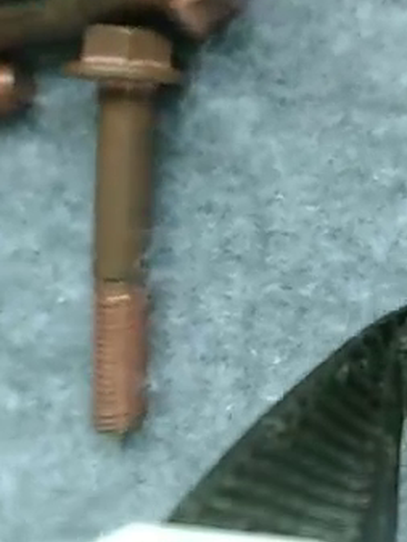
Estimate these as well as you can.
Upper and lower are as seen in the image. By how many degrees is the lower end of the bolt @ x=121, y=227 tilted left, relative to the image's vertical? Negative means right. 2
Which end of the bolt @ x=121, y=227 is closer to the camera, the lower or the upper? Upper.
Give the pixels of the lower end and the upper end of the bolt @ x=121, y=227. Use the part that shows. x=114, y=434 and x=129, y=27
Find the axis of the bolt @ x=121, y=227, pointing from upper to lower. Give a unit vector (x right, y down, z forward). [-0.02, 0.97, 0.23]
